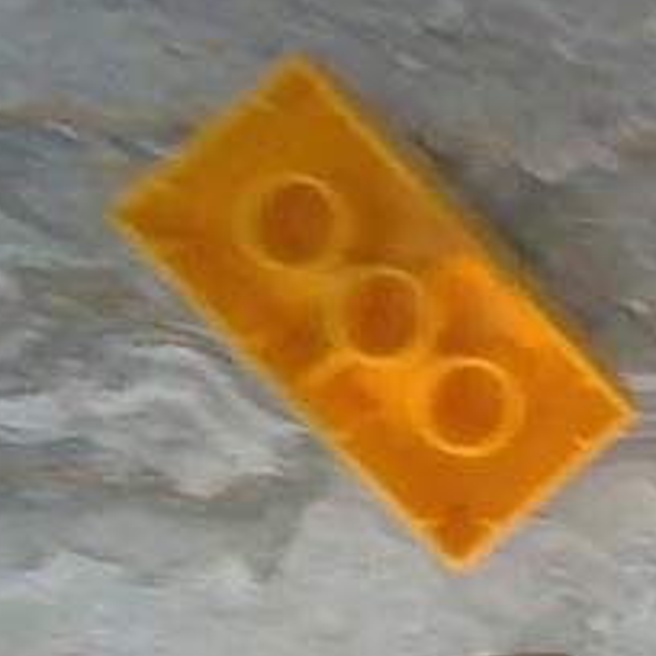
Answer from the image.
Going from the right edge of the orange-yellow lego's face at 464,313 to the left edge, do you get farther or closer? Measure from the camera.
farther
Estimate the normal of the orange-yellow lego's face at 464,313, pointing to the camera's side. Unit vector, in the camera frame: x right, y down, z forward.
(-0.26, 0.07, -0.96)
